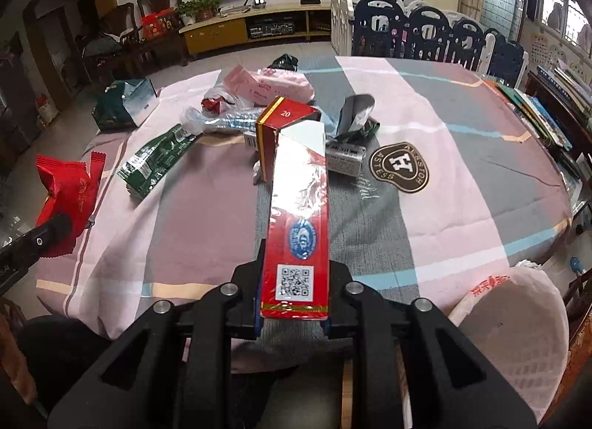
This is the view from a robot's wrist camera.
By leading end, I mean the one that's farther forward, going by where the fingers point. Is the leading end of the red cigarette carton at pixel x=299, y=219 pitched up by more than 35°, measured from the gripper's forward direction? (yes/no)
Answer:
yes
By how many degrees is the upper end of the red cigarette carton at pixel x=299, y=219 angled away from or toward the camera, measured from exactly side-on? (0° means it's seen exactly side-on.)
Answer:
away by 28°
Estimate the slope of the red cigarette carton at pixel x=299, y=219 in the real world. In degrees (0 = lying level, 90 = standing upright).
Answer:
7°
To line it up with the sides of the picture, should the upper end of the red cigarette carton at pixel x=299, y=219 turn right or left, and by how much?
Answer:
turn it left by 2°
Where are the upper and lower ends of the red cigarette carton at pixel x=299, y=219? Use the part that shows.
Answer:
x=301, y=119 and x=295, y=319
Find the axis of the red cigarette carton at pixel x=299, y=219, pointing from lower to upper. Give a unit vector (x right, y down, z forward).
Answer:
(0.03, -0.91, 0.41)
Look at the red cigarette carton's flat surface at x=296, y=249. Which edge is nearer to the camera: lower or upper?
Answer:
lower
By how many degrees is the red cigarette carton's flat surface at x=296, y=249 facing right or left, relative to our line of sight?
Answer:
right by 3°
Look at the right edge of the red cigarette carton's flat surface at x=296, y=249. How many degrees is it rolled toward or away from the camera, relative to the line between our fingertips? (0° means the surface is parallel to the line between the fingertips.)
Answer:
away by 2°
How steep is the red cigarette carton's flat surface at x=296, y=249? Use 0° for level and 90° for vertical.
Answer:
10°
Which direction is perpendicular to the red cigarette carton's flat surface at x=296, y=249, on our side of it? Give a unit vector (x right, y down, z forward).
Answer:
(0.05, -0.39, -0.92)
